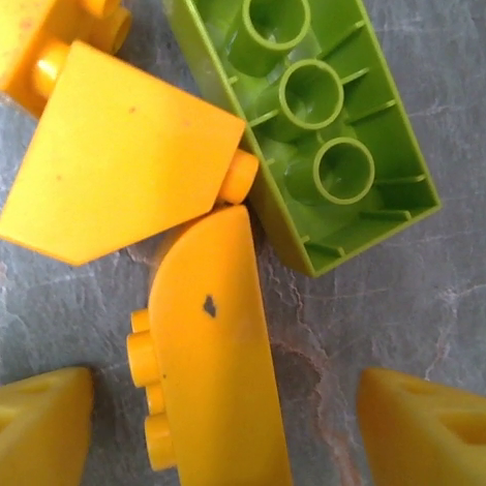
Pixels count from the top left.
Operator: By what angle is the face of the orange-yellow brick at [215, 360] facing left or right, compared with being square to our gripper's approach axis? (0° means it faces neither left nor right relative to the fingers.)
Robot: 11 deg right
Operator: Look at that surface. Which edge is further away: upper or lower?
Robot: The lower edge
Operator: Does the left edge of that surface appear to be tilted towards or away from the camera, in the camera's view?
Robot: Towards the camera
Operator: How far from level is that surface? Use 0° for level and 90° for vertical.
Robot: 1 deg
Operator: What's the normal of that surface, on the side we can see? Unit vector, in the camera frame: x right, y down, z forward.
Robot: [0.23, 0.10, -0.97]
